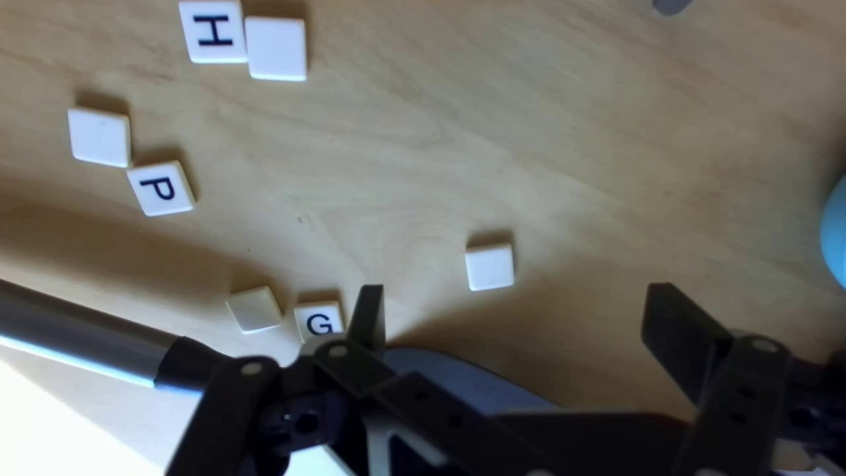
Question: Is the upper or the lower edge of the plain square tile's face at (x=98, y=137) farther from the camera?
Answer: lower

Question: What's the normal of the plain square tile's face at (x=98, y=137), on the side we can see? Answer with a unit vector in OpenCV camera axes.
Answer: x=0.00, y=0.45, z=-0.90

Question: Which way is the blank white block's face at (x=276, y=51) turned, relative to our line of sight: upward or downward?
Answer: down

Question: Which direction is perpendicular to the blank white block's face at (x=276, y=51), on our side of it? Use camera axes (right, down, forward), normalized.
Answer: x=-0.01, y=0.47, z=-0.88

